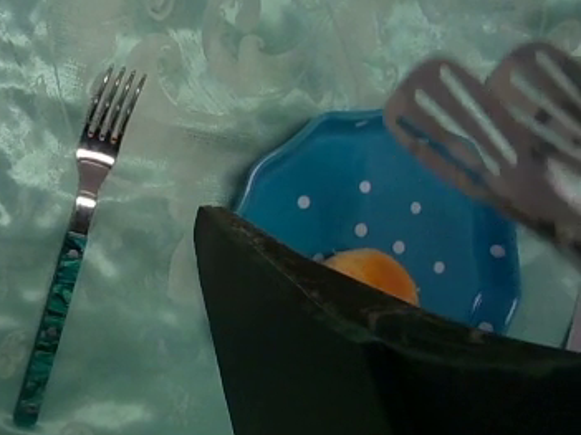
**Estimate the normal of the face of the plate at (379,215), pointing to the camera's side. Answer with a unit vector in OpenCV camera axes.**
[0.48, 0.10, -0.87]

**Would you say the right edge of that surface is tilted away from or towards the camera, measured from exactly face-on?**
Away.

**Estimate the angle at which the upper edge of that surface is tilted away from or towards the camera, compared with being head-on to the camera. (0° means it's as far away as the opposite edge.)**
Towards by 6°.

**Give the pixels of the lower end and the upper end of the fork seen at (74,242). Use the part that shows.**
(24,427) and (120,67)

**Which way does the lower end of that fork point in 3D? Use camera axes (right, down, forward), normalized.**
[-0.24, 0.97, -0.06]

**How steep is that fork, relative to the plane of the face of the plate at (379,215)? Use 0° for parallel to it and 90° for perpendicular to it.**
2°.

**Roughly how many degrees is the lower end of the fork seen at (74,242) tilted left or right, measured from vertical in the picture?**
Left by 15°.

